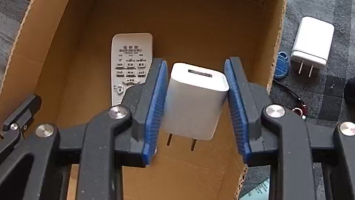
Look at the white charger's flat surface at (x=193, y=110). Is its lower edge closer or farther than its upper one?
farther

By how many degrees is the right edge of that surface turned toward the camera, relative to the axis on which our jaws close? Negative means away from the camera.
5

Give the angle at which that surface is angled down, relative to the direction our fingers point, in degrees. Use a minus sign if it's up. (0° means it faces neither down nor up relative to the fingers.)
-14

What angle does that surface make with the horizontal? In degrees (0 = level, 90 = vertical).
23 deg

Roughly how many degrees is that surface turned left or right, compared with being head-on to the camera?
left by 6 deg

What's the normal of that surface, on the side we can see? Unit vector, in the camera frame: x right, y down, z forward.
(-0.15, 0.40, -0.90)

